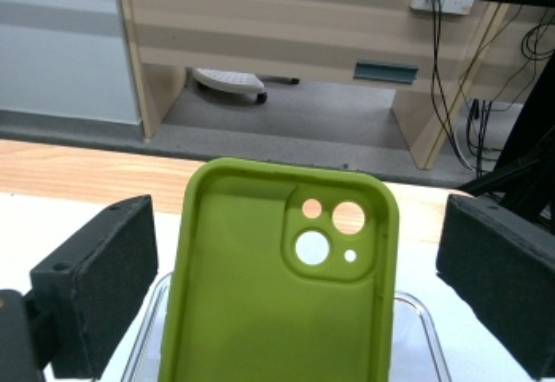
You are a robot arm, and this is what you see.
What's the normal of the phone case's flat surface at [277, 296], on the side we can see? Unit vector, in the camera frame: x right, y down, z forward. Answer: [0.08, -0.17, -0.98]
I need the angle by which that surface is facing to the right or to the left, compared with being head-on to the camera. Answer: 5 degrees to the right.
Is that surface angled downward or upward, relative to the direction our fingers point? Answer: Upward.
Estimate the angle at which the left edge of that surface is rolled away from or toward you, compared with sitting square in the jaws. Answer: 3 degrees toward me.
